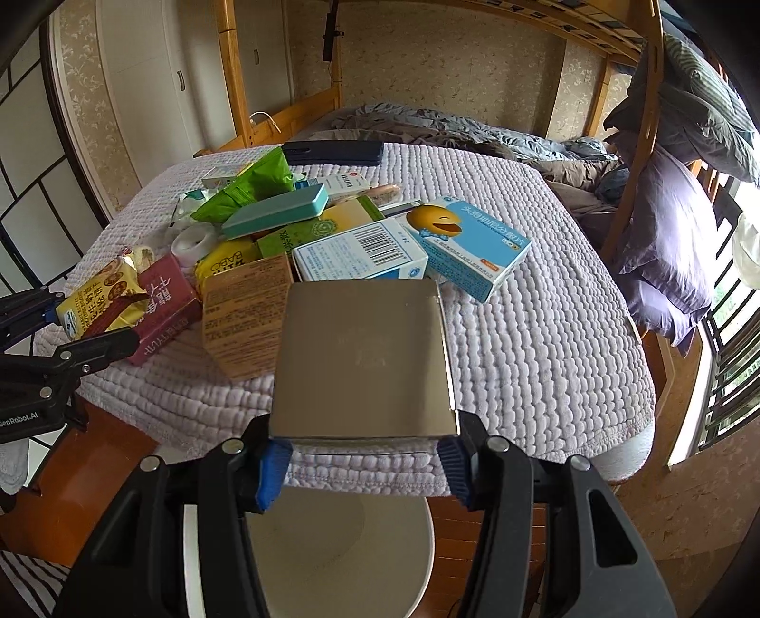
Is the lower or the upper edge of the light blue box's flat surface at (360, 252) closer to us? The lower edge
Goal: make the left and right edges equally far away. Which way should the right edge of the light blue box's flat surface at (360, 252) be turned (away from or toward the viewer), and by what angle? Turn it toward the viewer by 1 deg
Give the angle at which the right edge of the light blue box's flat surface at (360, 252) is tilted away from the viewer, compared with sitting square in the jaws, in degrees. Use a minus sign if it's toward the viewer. 2
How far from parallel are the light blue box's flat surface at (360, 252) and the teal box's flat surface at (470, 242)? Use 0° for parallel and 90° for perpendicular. 5 deg
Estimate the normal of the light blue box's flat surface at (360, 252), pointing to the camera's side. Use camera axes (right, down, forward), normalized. x=0.07, y=-0.55, z=-0.83
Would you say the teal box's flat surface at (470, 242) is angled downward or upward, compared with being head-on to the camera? Upward
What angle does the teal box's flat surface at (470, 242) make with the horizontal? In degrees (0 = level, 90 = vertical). 2 deg
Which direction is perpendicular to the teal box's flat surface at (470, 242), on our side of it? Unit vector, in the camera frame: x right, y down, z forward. x=0.06, y=-0.62, z=-0.78
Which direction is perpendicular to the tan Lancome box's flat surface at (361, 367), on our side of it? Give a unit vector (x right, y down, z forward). x=0.02, y=-0.53, z=-0.85
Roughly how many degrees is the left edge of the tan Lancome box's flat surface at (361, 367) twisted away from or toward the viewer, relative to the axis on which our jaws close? Away from the viewer by 2 deg
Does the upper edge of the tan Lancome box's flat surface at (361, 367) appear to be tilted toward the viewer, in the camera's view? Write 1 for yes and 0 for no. 0
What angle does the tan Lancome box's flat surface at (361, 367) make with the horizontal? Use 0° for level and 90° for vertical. 5 deg
